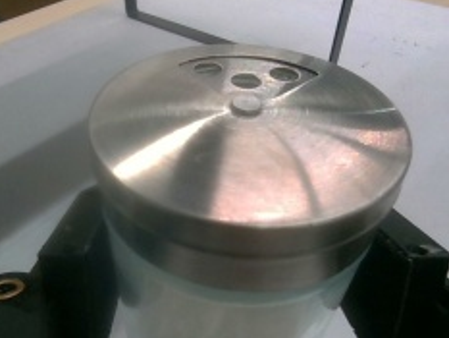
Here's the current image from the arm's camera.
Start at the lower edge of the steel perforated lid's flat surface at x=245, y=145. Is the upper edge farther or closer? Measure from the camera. Farther.
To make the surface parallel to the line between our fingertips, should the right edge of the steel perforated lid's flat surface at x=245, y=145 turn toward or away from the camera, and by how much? 0 deg.
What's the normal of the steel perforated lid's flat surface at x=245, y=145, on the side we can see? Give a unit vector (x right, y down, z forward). [0.06, -0.75, -0.65]
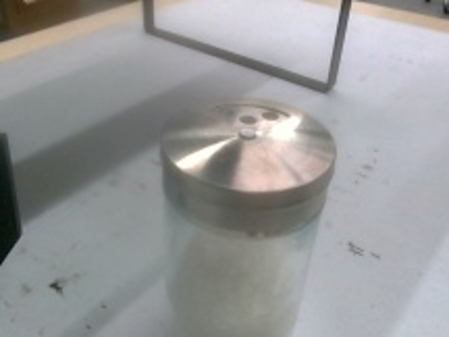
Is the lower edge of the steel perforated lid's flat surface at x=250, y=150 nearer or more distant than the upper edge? Nearer.
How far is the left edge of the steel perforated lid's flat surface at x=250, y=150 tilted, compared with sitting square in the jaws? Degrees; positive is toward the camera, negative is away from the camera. 1
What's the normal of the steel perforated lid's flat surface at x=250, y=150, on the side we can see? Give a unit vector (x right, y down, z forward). [0.06, -0.78, -0.63]
